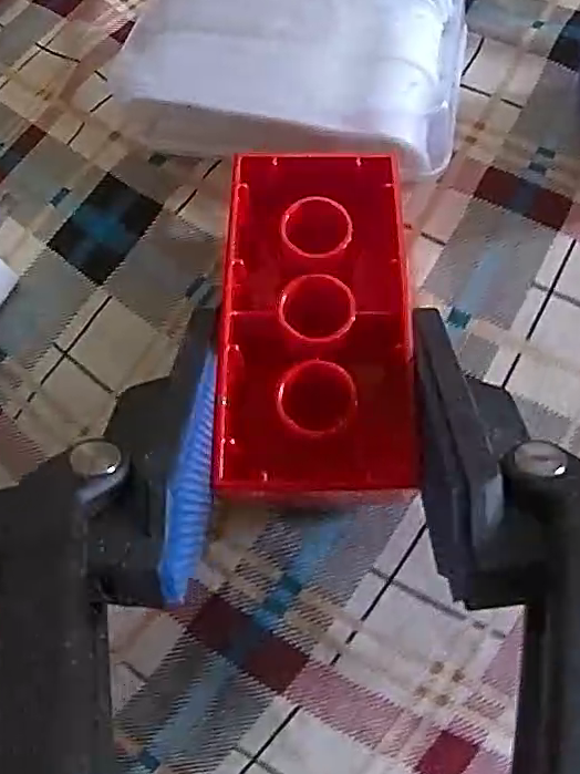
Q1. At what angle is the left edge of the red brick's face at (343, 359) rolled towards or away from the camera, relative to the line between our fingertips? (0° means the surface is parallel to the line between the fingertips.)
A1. 7 deg away.

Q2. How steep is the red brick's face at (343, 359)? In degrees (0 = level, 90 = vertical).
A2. 4 deg.

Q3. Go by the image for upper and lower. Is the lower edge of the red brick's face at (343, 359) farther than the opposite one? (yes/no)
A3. No.

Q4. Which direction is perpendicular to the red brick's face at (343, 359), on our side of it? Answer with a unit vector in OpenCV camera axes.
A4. x=-0.14, y=-0.27, z=-0.95

